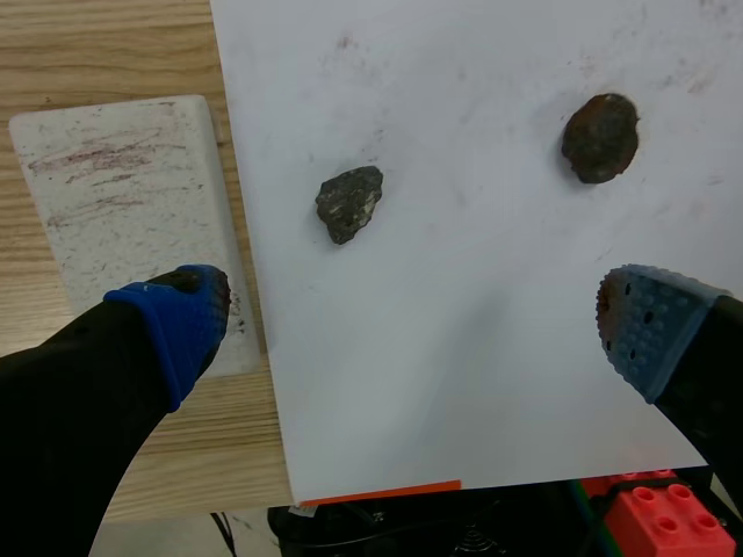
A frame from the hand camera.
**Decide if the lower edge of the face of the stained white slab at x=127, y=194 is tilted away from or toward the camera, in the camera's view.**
away from the camera

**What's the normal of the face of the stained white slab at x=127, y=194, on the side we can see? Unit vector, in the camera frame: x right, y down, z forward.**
(0.03, 0.32, -0.95)

